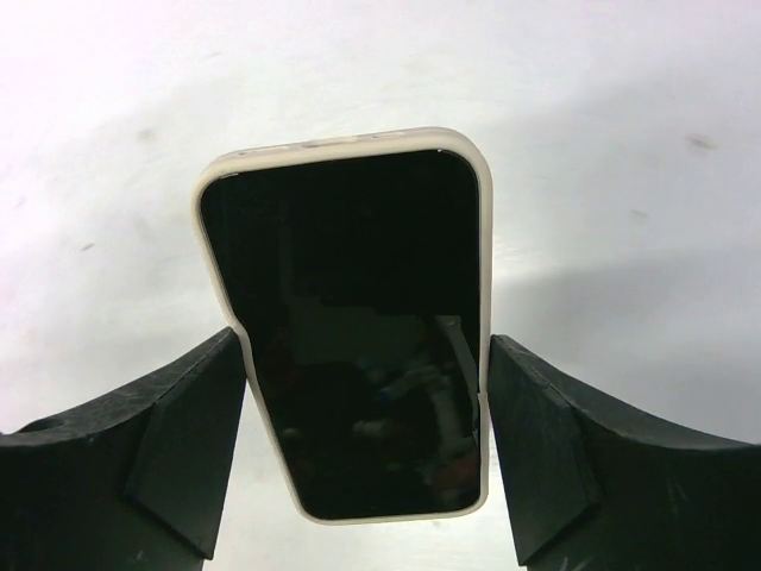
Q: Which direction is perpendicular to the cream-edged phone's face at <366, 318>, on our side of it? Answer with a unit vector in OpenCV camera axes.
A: [0.02, 0.51, -0.86]
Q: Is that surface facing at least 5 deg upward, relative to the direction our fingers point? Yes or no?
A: Yes
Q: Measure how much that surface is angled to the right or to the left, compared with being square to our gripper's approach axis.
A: Right by 1 deg
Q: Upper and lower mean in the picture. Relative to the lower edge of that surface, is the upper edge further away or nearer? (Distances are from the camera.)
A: Nearer
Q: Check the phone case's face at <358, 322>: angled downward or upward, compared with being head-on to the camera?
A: Down
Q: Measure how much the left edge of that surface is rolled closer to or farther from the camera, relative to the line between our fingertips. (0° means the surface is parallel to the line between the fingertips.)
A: Closer by 1 deg
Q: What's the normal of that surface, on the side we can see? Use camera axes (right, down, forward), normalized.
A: [0.02, 0.51, -0.86]
